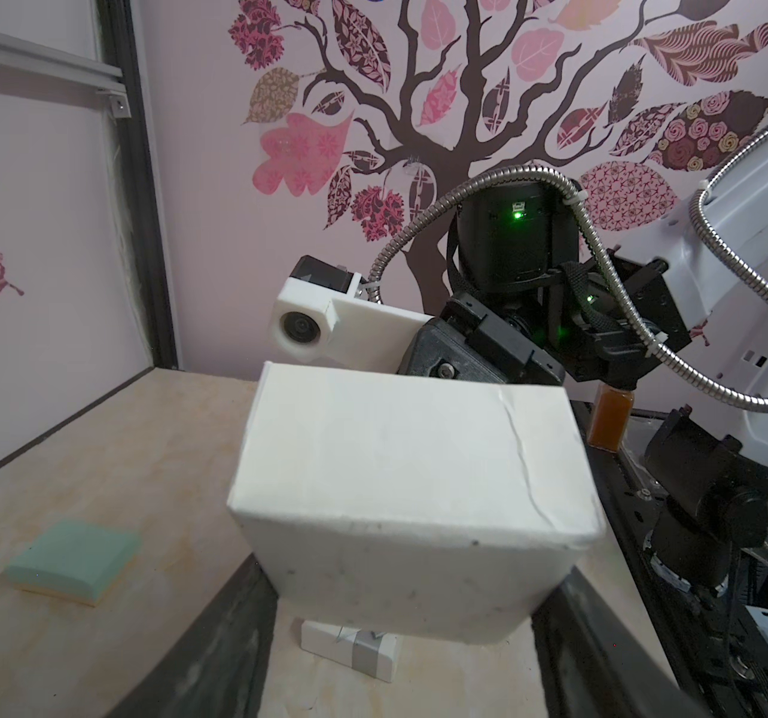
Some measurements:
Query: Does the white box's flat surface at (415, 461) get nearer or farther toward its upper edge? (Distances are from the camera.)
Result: farther
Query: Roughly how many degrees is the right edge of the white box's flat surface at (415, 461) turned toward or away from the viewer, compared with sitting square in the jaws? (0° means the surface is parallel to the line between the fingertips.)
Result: 1° away
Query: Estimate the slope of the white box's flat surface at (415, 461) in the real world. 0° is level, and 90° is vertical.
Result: 29°
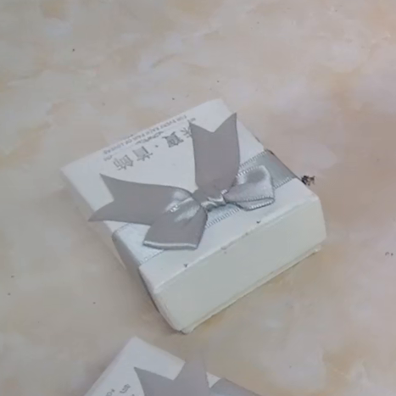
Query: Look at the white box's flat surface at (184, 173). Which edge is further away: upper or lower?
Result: upper
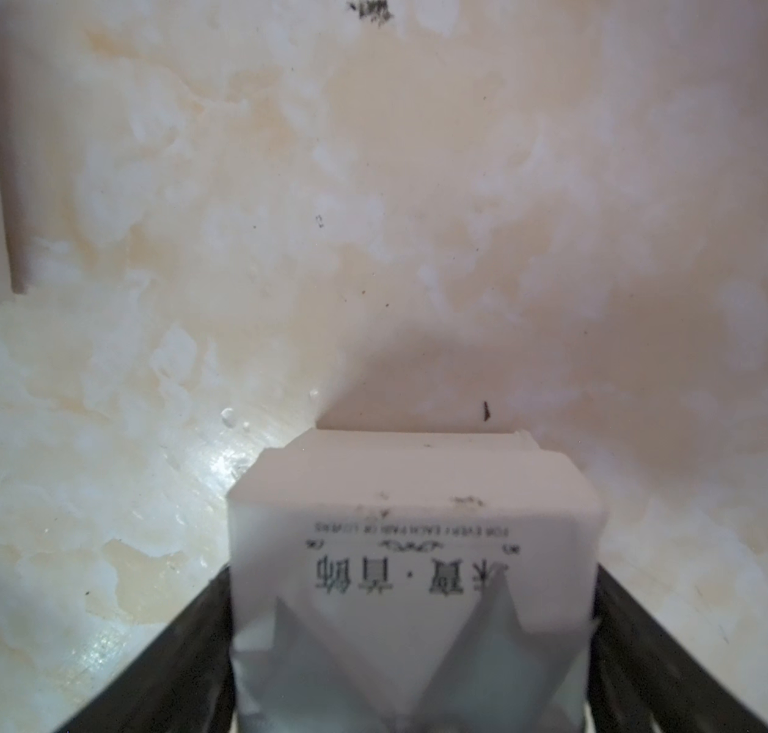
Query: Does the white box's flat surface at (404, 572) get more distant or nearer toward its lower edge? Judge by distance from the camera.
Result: more distant
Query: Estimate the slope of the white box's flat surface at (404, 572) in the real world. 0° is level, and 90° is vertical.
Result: 2°
